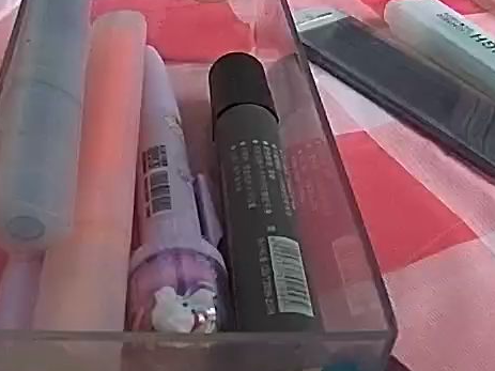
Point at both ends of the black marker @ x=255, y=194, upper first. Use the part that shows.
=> x=232, y=53 and x=276, y=335
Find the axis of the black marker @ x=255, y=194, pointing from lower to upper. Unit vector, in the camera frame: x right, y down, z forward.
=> (-0.08, -0.58, 0.81)
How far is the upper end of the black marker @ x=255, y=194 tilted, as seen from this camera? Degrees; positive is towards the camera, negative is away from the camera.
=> -56
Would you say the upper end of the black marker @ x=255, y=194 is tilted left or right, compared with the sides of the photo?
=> Left
